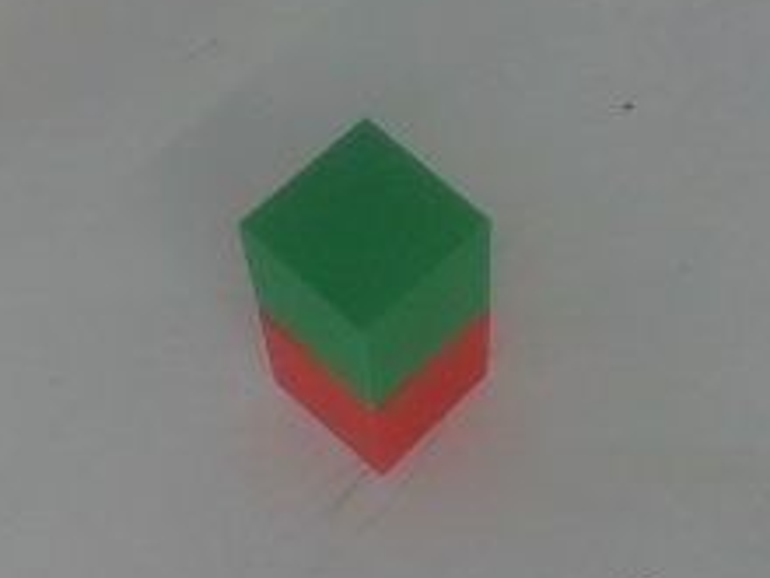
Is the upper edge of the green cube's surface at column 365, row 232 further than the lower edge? Yes
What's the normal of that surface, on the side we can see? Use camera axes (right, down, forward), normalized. x=-0.01, y=-0.46, z=-0.89
